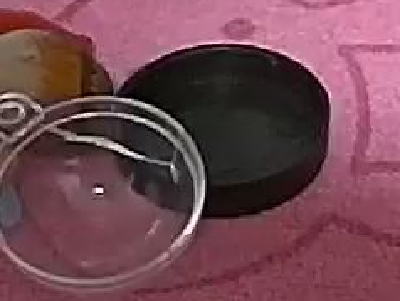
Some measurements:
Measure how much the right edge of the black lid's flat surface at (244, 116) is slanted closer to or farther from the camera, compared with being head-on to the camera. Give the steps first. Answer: Normal (right, down, forward): (-0.03, -0.69, -0.72)
Result: 0 deg
